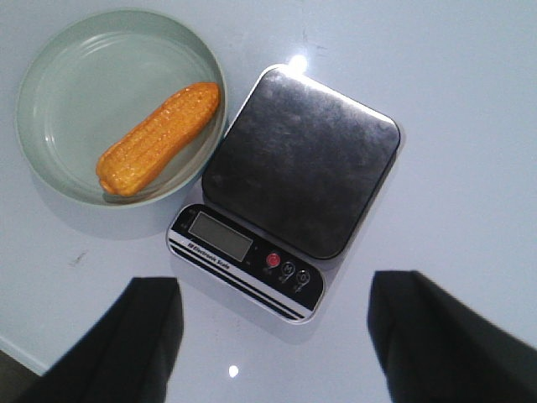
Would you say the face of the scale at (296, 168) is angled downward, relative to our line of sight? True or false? False.
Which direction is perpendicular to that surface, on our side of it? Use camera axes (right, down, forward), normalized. (-0.03, -0.19, -0.98)
